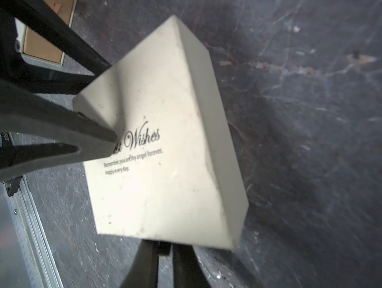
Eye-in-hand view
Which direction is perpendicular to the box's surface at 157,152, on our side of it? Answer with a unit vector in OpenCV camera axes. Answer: [-0.39, 0.08, -0.92]
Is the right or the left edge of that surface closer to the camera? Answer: The right edge
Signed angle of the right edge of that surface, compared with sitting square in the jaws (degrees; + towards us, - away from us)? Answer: 32
